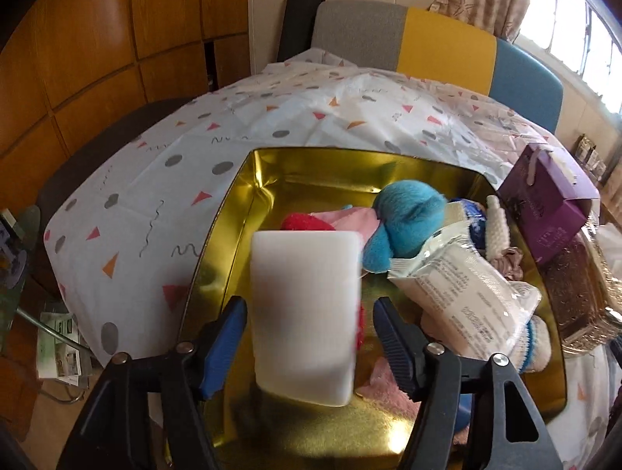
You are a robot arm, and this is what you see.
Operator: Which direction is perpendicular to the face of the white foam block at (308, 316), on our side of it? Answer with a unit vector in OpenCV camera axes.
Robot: [-0.23, -0.04, -0.97]
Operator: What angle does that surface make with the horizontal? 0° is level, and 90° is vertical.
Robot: 39°
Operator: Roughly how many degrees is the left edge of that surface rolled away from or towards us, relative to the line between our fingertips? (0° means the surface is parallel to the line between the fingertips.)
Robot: 14° away from us
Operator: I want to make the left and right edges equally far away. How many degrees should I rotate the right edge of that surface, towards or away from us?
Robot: turn it 14° away from us
